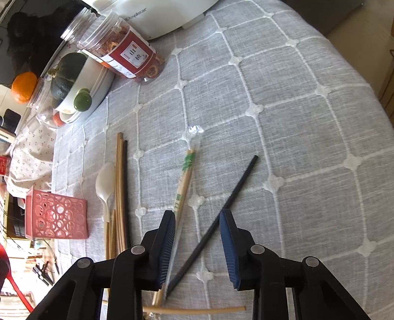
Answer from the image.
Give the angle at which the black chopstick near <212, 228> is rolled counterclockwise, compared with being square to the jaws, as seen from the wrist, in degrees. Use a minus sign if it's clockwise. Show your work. Ends: upper <256, 155>; lower <163, 296>
Axis, lower to upper (right, down, forward): (0.50, -0.86, -0.01)
Fingers: (0.00, -0.23, 0.97)
Result: -31
